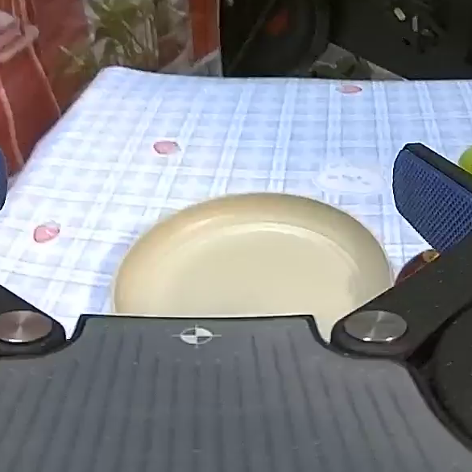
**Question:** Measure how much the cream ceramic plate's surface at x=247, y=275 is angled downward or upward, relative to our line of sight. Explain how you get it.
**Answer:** Normal (right, down, forward): x=-0.07, y=-0.69, z=-0.72
Result: up by 40 deg

